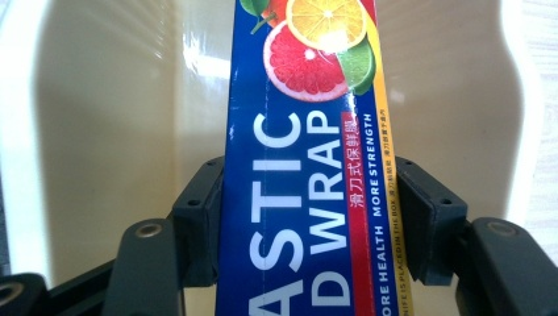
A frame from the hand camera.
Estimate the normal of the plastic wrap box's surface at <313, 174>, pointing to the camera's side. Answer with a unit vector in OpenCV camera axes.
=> [0.03, -0.24, -0.97]
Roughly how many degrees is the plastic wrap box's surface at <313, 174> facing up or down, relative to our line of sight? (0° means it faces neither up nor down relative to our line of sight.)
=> up by 11 deg
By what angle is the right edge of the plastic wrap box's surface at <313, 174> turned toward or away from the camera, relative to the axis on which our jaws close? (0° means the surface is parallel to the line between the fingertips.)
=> away from the camera by 2 deg
